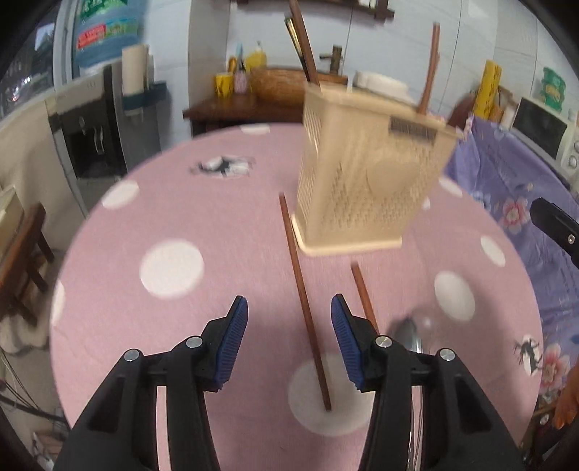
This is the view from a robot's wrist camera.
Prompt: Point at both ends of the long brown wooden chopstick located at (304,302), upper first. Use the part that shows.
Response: (280,193) and (328,410)

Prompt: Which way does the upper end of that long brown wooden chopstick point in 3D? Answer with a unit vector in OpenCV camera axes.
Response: [-0.16, -0.71, 0.68]

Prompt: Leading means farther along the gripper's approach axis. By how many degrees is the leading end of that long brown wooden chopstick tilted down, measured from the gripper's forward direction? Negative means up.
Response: -33

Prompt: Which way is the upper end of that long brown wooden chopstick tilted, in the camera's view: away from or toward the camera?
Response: Away

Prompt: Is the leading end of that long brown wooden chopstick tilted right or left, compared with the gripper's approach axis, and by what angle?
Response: Left by 11°

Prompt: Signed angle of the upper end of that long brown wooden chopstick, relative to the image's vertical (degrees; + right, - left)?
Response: -13

